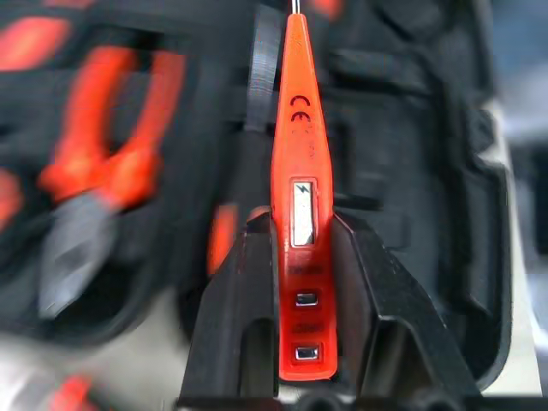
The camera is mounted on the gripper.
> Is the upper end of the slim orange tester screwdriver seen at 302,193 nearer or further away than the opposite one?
Further away.
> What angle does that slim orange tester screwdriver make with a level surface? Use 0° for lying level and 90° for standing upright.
13 degrees.
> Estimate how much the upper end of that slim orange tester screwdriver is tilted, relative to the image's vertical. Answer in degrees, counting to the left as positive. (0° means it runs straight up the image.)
2
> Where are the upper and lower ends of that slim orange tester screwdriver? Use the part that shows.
295,0 and 308,380
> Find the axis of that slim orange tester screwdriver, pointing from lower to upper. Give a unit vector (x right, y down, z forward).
[-0.02, -0.99, 0.15]
